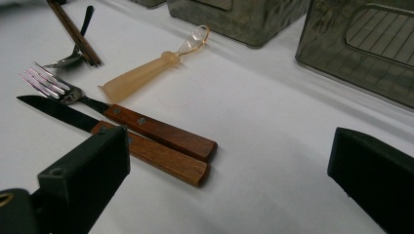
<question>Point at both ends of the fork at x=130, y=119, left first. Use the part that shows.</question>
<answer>x=18, y=74 and x=215, y=152</answer>
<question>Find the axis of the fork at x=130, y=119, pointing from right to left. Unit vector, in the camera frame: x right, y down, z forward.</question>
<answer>x=-0.88, y=-0.29, z=0.39</answer>
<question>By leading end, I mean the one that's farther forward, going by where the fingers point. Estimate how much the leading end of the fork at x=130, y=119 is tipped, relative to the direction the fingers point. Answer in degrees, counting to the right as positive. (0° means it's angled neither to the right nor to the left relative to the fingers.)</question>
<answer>-62</answer>
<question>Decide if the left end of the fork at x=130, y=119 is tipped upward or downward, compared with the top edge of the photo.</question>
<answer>upward</answer>
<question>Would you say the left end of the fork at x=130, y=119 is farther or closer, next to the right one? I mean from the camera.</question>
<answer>farther</answer>
